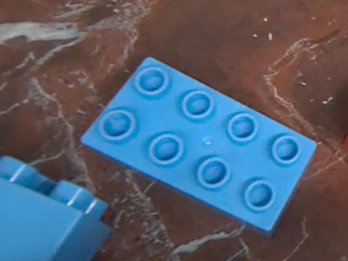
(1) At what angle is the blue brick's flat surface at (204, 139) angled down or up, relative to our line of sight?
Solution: Up by 17 deg
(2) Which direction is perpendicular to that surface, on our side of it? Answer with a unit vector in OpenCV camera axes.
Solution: (-0.13, -0.31, -0.94)
